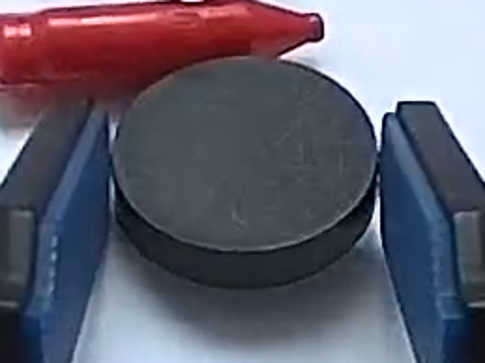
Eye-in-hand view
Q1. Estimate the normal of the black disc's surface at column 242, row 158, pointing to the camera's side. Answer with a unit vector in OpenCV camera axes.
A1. x=0.00, y=-0.42, z=-0.91

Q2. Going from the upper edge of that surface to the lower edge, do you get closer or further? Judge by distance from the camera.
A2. closer

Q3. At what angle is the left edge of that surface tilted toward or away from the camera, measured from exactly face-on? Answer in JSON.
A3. {"direction": "none", "degrees": 0}

